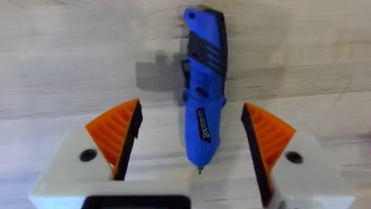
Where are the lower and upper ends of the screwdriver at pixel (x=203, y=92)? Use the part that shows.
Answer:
(x=198, y=172) and (x=209, y=8)
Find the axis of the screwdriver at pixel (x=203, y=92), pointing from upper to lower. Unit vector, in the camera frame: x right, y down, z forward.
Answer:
(-0.04, 0.95, 0.31)
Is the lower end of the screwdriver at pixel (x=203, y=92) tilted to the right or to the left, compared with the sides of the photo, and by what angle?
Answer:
4 deg left
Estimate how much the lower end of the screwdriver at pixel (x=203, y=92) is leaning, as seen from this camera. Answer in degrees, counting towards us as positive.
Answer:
-17
